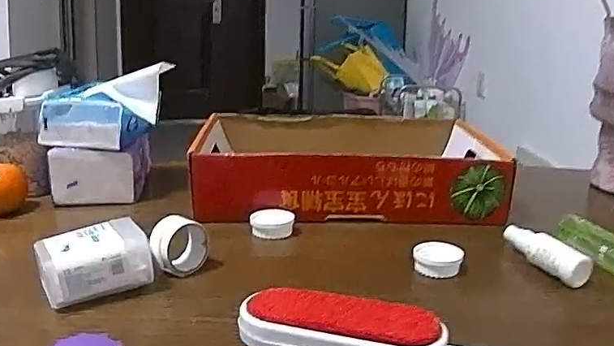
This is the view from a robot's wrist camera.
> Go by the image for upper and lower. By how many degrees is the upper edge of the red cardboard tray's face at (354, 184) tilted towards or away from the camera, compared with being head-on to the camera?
19° towards the camera.
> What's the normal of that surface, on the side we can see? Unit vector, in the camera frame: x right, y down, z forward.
[0.04, 0.30, -0.95]
